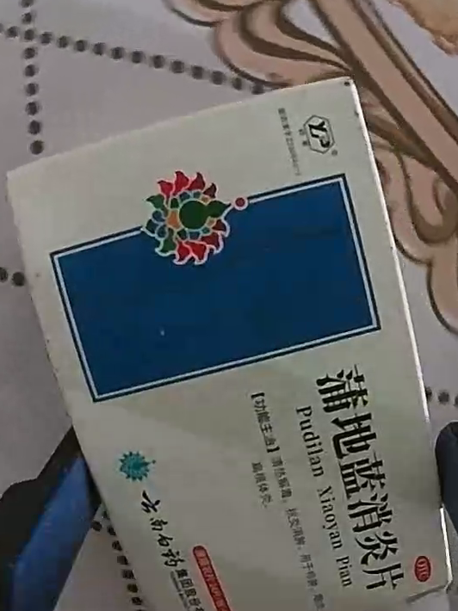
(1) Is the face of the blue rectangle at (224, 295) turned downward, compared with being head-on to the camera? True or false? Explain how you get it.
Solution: Normal (right, down, forward): x=-0.02, y=0.16, z=-0.99
Result: true
